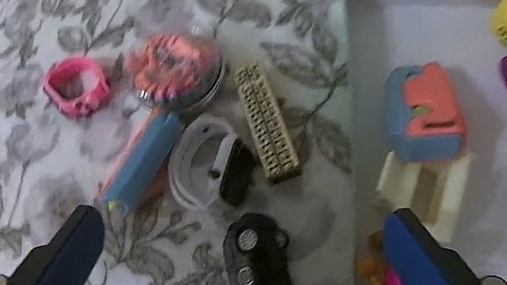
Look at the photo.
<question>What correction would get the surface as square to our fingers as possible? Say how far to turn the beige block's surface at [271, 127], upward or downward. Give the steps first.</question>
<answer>Normal (right, down, forward): x=-0.21, y=-0.36, z=-0.91
Fingers: x=-0.03, y=-0.35, z=0.94
Result: Turn it 43° down</answer>
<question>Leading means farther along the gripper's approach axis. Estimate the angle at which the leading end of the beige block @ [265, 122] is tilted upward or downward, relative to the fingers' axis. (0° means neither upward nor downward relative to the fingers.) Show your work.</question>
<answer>Ends: upper [245, 64]; lower [286, 179]
Axis, lower to upper (right, down, forward): x=-0.28, y=-0.87, z=0.41
Fingers: x=-0.03, y=-0.35, z=0.94
Result: 44° up</answer>
